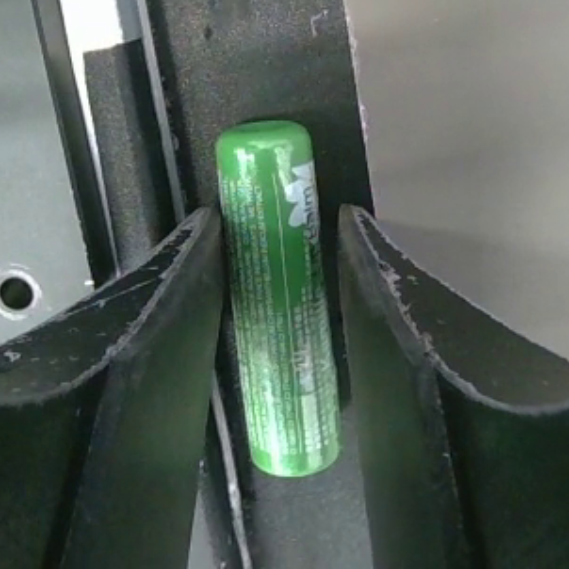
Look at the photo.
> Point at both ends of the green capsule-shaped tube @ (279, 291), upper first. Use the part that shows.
(262, 122) and (297, 476)
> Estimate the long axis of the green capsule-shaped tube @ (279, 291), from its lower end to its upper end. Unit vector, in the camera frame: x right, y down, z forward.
[-0.09, -0.93, -0.34]
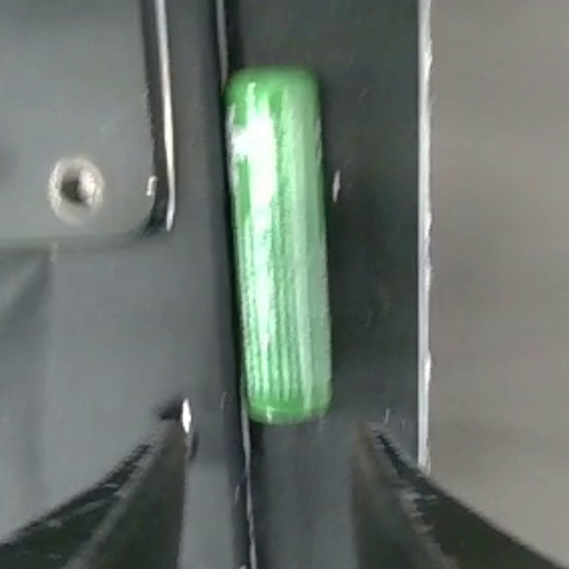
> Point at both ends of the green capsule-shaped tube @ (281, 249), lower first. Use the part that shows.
(291, 422) and (271, 68)
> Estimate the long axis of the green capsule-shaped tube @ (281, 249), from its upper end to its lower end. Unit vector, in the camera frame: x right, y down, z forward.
[0.06, 0.98, 0.19]
